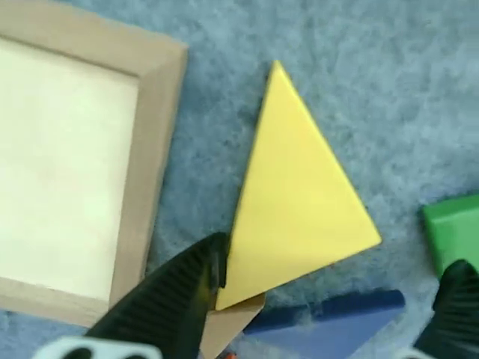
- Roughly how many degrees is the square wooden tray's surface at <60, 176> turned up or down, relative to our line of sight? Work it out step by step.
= Normal (right, down, forward): (-0.06, 0.50, -0.86)
Result: 34 deg down
